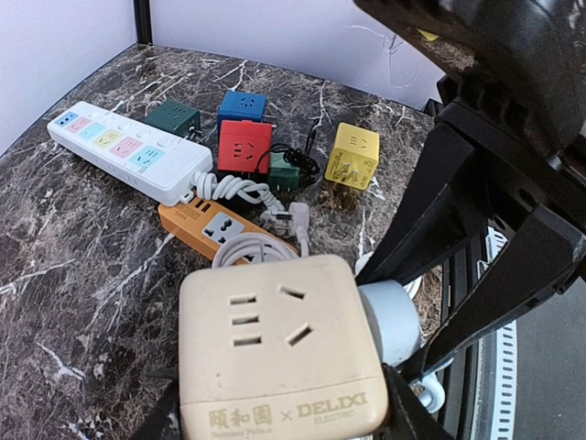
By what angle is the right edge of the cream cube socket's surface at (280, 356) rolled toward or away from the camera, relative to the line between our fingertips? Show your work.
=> Normal (right, down, forward): x=0.01, y=-0.69, z=-0.72
Line between the fingertips: x=1.00, y=-0.02, z=0.01
Result: away from the camera by 1°
